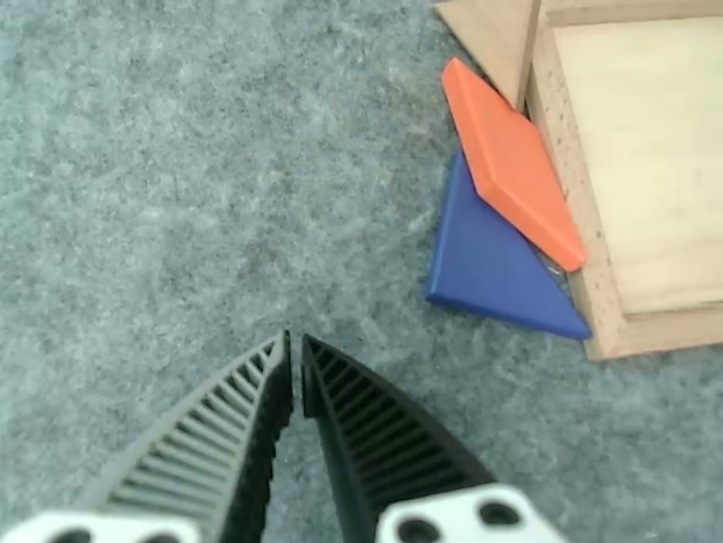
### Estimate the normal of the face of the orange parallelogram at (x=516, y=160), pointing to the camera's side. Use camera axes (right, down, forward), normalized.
[0.50, -0.38, -0.78]

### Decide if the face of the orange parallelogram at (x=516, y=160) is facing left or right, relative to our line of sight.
right

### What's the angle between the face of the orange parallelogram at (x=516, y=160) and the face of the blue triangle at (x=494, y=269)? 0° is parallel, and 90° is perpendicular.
25 degrees

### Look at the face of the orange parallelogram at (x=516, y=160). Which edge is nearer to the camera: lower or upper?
lower

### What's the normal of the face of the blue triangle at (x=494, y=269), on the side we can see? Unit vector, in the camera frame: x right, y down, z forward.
[0.18, -0.17, -0.97]

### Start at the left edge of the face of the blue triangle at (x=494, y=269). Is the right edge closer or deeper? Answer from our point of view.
deeper

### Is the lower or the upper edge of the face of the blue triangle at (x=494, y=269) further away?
upper

